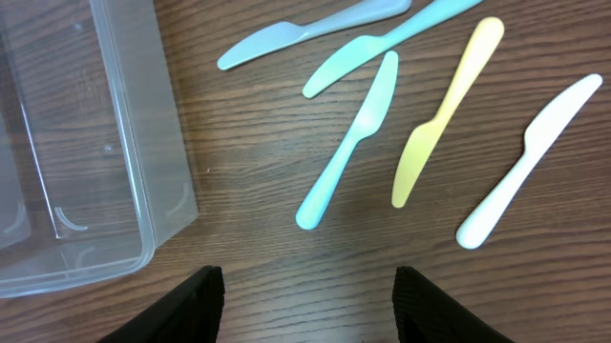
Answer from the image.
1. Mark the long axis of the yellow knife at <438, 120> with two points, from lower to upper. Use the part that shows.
<387, 202> and <500, 19>
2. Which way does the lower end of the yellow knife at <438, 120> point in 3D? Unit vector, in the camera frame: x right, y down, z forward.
x=-0.49, y=0.86, z=0.15
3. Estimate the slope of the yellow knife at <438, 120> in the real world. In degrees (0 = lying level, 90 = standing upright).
0°.
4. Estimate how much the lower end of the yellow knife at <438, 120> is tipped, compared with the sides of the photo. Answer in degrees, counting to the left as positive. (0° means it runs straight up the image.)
32
